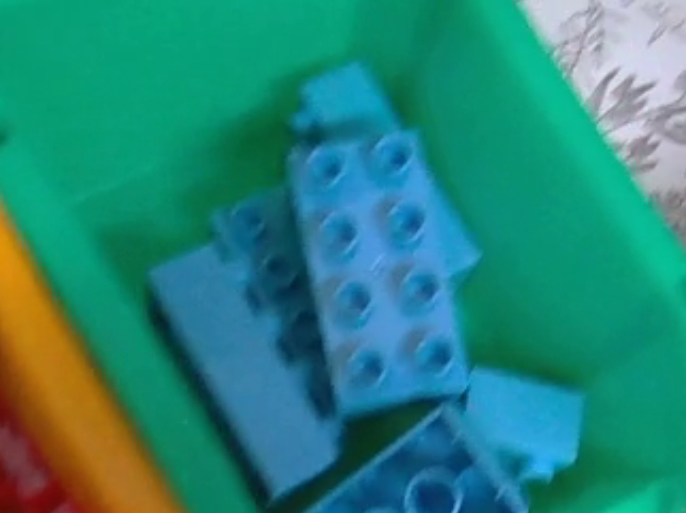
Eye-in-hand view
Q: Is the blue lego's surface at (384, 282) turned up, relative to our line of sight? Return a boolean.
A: True
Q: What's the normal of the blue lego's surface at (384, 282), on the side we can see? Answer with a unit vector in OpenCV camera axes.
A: [0.03, -0.33, -0.94]
